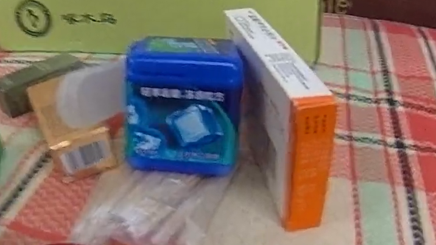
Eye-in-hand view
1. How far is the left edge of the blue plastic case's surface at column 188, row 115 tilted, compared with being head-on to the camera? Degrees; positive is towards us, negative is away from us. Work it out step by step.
Normal (right, down, forward): x=0.00, y=0.34, z=-0.94
Result: -3
